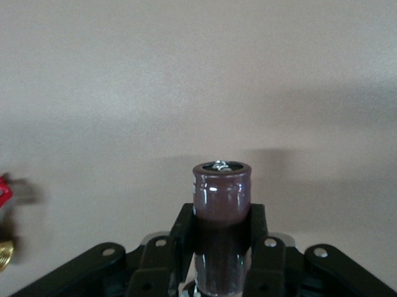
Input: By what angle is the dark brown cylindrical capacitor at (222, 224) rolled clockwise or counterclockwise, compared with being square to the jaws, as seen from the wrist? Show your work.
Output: Ends: upper (222, 161); lower (223, 296)
Axis, lower to upper (right, down, forward): x=-0.01, y=-0.99, z=-0.16
Fingers: x=0.14, y=-0.18, z=0.97
Result: clockwise by 1 deg
